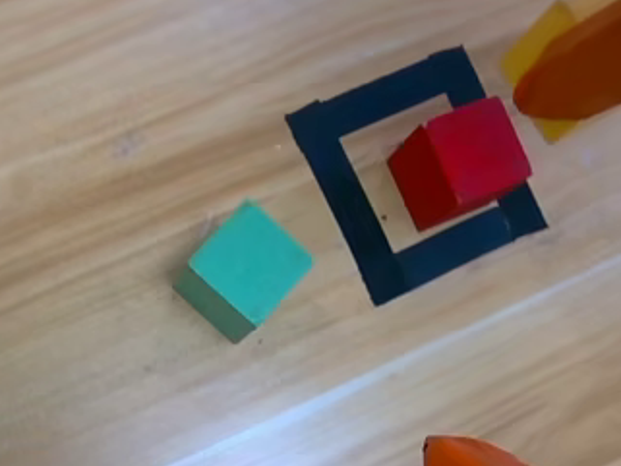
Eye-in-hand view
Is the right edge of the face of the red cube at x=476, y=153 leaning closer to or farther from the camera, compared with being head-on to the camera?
farther

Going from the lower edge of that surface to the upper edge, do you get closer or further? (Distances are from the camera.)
further

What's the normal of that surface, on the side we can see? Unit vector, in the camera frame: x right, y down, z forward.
[0.31, -0.29, -0.90]

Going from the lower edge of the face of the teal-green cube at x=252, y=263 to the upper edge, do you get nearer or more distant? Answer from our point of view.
more distant

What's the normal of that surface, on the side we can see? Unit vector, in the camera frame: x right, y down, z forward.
[0.30, -0.31, -0.90]

